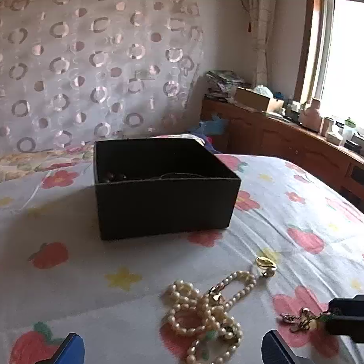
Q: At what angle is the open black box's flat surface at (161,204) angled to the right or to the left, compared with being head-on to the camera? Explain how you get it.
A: Normal (right, down, forward): [0.30, 0.45, -0.84]
Result: 16 degrees right
